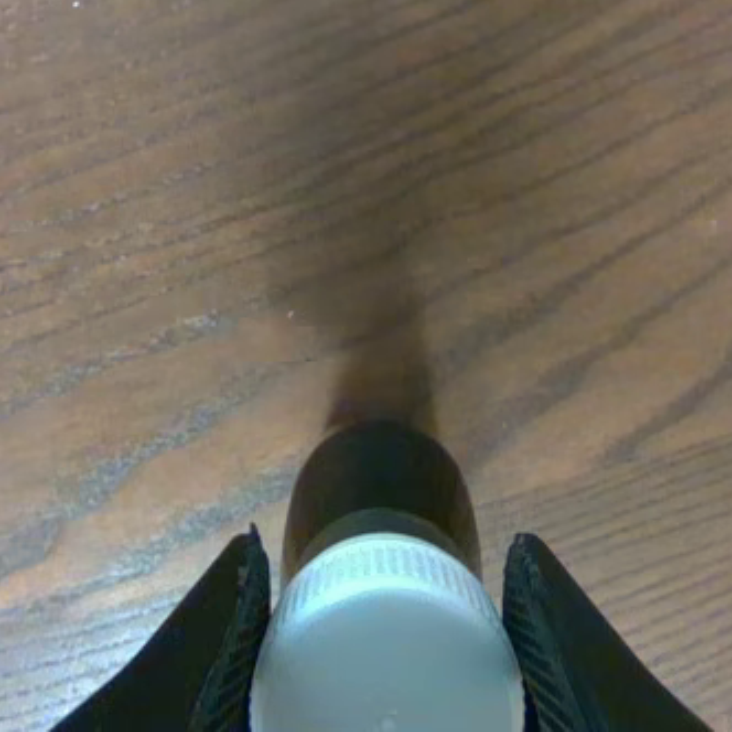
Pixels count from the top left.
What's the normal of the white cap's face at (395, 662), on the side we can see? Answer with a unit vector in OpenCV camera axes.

(0.08, -0.05, -1.00)

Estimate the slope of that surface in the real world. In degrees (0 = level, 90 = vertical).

5°

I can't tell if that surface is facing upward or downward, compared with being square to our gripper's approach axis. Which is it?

Up

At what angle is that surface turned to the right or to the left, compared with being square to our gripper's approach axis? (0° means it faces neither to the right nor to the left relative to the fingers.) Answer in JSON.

{"direction": "right", "degrees": 8}

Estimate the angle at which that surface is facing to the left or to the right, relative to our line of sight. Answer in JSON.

{"direction": "right", "degrees": 7}

